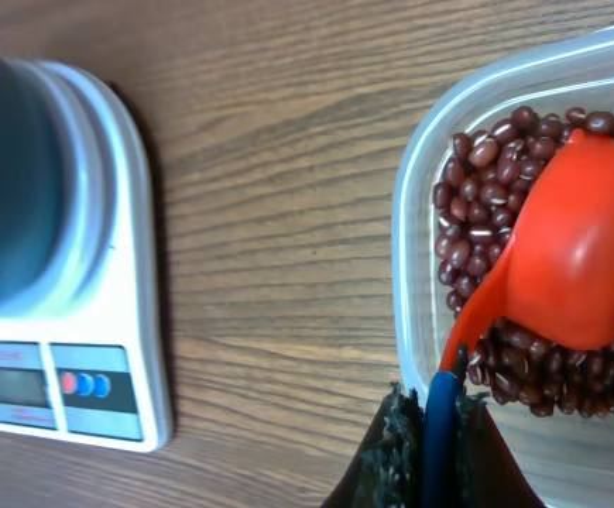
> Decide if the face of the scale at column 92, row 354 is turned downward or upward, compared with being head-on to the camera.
Downward
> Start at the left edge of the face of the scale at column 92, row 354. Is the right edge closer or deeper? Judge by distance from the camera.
Closer
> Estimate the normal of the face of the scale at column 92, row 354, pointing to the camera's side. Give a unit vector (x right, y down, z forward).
[-0.59, 0.12, -0.80]
